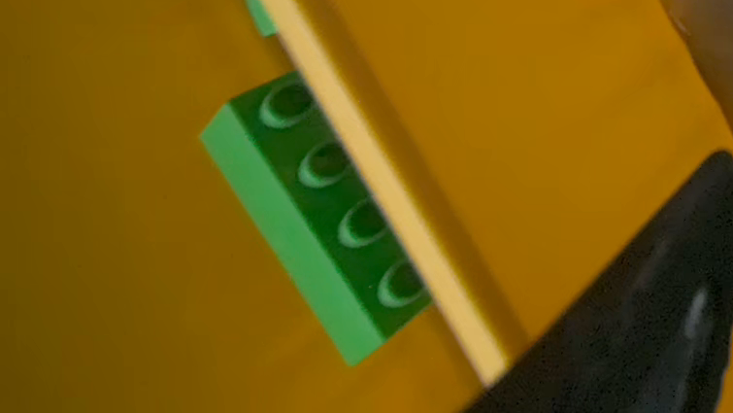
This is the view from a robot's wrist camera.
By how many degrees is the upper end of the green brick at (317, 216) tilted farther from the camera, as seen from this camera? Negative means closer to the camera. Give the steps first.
Ends: upper (242, 94); lower (391, 336)
Axis, lower to upper (right, down, forward): (-0.54, -0.84, 0.06)
Result: 5
